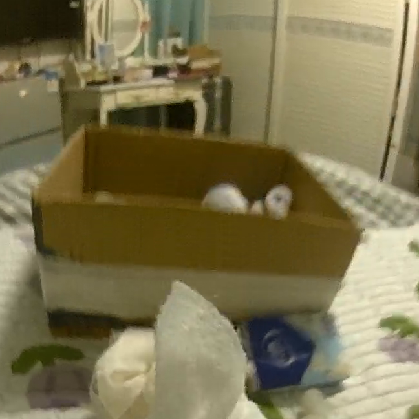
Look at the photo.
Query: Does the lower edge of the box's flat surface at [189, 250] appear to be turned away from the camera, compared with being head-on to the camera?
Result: Yes
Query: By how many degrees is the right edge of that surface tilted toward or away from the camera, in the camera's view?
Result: Away from the camera by 7°
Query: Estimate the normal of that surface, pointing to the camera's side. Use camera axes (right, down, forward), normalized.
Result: (0.14, 0.41, -0.90)
